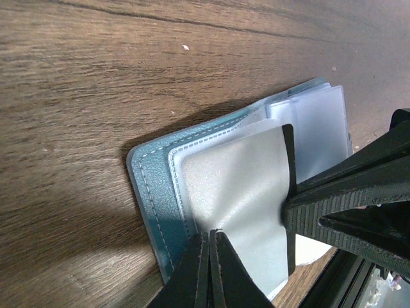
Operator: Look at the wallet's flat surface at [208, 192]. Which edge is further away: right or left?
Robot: the right edge
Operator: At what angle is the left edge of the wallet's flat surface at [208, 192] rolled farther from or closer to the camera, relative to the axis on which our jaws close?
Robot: closer to the camera by 37 deg
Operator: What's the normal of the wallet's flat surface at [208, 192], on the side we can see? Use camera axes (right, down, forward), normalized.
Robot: [0.60, 0.06, -0.80]
